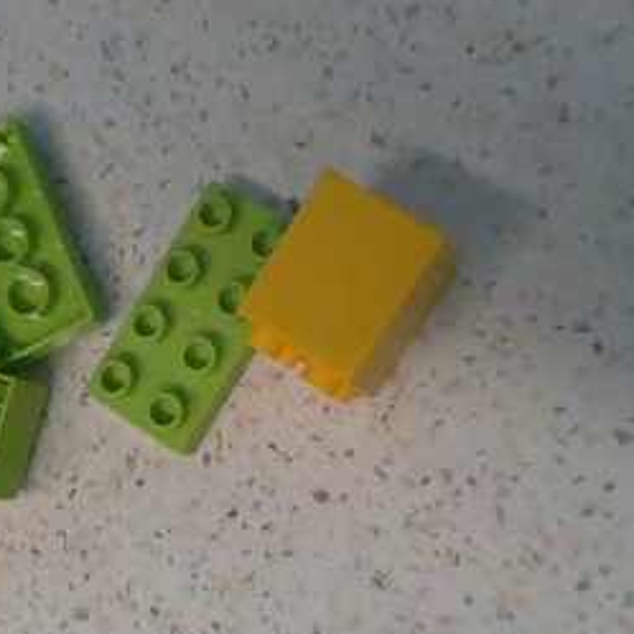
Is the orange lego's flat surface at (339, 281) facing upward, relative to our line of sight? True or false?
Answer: true
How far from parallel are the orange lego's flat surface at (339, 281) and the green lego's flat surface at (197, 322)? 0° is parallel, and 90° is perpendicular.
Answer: 2 degrees
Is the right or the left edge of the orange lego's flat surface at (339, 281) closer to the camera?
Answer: the right edge
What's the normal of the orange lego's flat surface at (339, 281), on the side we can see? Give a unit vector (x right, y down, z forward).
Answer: [-0.19, -0.18, -0.96]
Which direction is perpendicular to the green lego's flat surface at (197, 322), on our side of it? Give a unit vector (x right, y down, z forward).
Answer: [-0.22, -0.20, -0.95]
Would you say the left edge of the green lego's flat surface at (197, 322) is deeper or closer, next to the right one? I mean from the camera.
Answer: deeper
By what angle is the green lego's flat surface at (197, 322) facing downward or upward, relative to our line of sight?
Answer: 12 degrees upward
